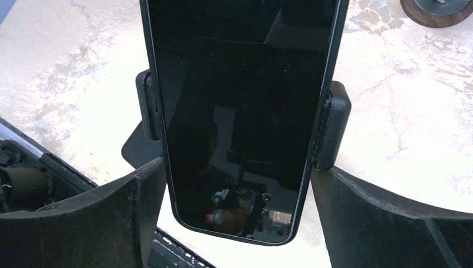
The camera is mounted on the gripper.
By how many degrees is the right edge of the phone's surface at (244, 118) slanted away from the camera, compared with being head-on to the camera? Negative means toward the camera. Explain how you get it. Normal (right, down, forward): (-0.20, 0.47, -0.86)
Result: -11
